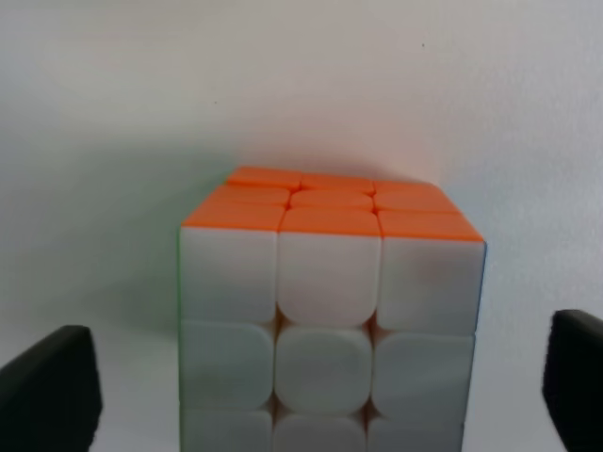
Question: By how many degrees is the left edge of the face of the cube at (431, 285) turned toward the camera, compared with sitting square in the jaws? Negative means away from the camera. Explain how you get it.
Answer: Normal (right, down, forward): (-0.03, 0.19, -0.98)
Line between the fingertips: (1.00, -0.03, 0.00)
Result: -2

